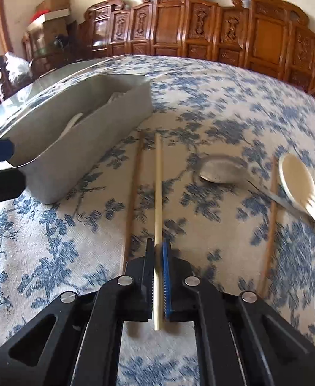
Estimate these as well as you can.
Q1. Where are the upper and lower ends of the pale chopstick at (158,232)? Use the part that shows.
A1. (158,133) and (158,330)

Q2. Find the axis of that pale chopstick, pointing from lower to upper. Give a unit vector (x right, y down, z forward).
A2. x=0.01, y=-0.75, z=0.66

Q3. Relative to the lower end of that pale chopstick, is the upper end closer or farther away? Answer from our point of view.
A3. farther away

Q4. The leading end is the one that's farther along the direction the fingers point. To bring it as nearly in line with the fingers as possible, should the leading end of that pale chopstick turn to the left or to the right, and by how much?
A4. 0 deg

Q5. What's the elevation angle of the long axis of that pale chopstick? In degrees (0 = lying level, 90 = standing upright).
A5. 4 deg

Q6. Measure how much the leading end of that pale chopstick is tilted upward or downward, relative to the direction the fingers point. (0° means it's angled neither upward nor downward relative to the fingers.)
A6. up by 36 deg

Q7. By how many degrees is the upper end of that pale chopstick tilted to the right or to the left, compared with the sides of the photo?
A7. 0 deg

